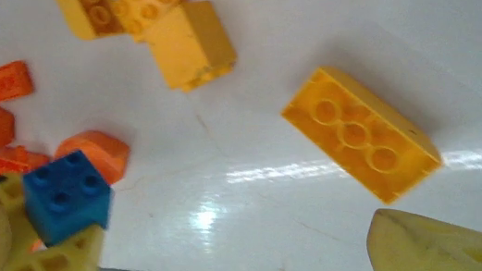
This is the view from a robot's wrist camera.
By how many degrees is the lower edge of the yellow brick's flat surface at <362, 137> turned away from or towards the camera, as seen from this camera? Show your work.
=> Normal (right, down, forward): x=-0.41, y=0.29, z=-0.86
Result: 17 degrees away from the camera
